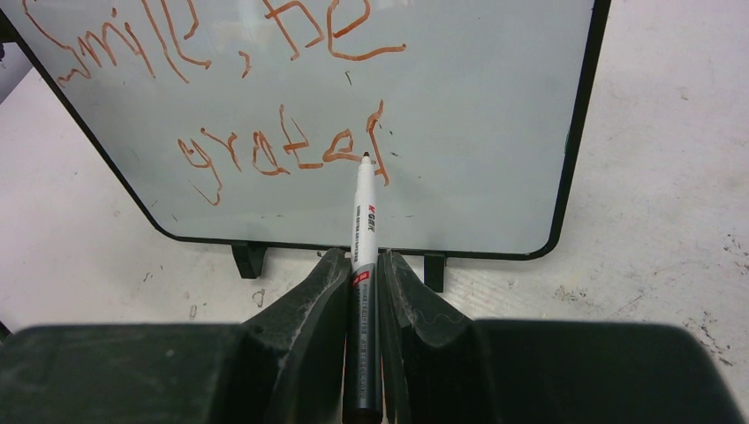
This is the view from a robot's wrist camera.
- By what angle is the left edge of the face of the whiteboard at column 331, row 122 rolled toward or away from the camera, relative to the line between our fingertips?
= 14 degrees away from the camera
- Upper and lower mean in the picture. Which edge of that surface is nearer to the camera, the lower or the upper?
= The upper edge
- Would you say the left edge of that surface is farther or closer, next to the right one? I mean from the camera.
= Farther
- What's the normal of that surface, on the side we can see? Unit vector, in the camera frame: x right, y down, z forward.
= (-0.23, 0.67, -0.71)
